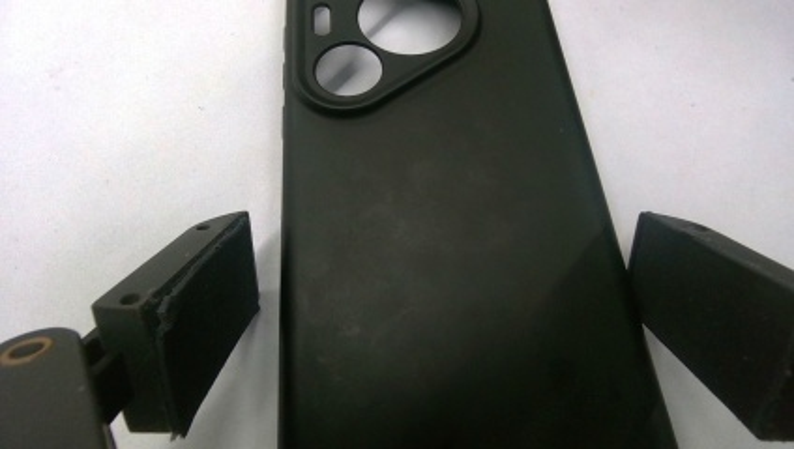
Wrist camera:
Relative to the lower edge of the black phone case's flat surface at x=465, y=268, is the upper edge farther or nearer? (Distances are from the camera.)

farther

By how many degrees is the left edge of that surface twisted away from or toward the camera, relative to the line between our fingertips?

2° away

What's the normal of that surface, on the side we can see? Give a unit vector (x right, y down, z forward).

x=-0.03, y=-0.33, z=-0.94

